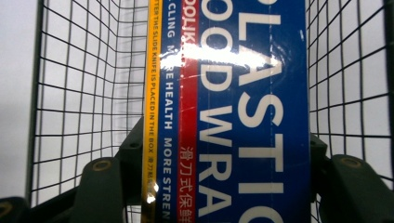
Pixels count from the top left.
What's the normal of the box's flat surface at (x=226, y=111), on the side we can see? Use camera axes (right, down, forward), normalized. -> x=0.02, y=-0.06, z=-1.00
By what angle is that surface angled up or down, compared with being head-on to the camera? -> Up by 4°
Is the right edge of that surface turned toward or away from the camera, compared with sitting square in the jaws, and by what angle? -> Away by 1°
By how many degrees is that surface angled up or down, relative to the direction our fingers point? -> Up by 21°
